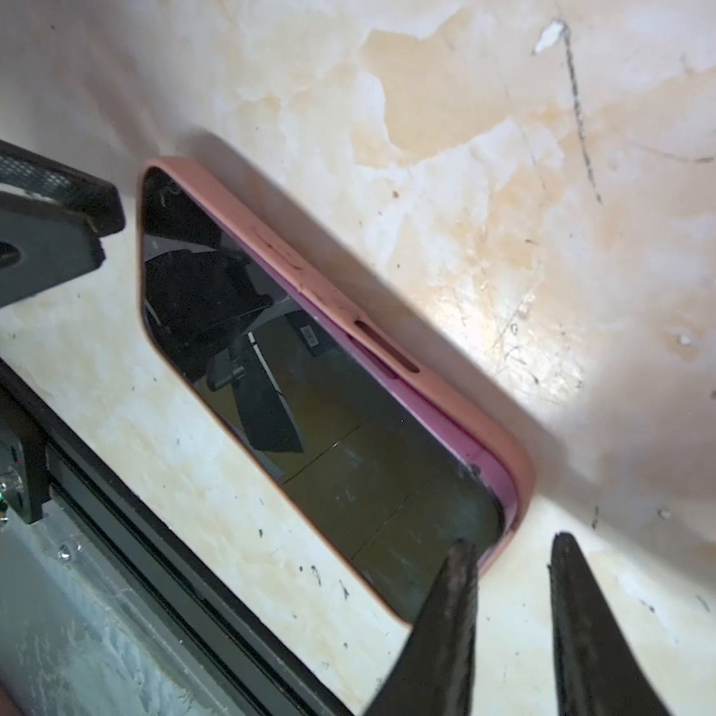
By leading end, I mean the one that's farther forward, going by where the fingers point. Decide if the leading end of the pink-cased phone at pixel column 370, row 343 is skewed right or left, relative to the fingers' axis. Left
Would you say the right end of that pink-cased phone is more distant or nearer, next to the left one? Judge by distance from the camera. Nearer
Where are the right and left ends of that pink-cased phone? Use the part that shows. column 539, row 497 and column 161, row 150
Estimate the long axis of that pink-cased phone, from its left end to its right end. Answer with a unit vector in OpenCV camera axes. (0.67, 0.62, -0.40)
